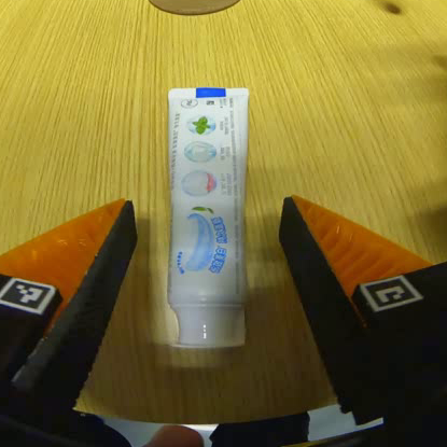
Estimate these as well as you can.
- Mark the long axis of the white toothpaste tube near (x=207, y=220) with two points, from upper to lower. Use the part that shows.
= (x=208, y=88) and (x=208, y=347)
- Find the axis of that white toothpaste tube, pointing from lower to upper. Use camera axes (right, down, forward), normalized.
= x=-0.02, y=-0.98, z=0.20
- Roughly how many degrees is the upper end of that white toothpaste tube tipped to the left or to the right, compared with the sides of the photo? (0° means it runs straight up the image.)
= 0 deg
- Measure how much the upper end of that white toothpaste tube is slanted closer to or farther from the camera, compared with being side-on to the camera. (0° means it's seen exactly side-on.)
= 15 deg farther from the camera
